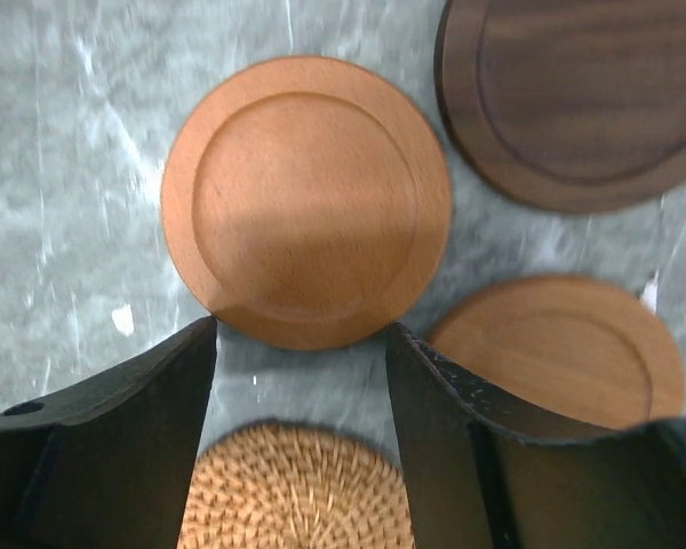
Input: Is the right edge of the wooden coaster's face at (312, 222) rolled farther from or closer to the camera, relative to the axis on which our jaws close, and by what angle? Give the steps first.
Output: Normal (right, down, forward): (0.01, 0.21, -0.98)
Line between the fingertips: (1.00, 0.01, 0.05)
Result: 2° closer
